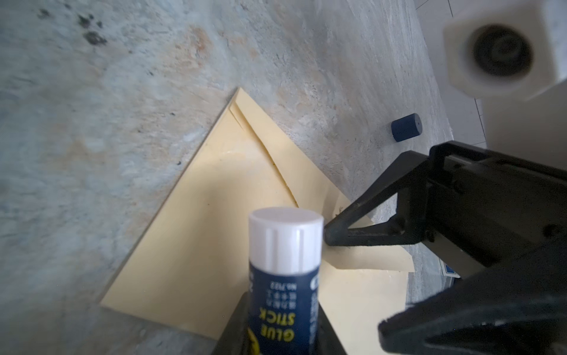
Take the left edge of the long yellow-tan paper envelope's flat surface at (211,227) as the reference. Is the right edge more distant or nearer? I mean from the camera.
more distant
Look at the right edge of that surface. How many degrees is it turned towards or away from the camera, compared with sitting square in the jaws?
away from the camera by 35 deg
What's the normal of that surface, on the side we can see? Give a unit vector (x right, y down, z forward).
x=0.62, y=-0.20, z=-0.75
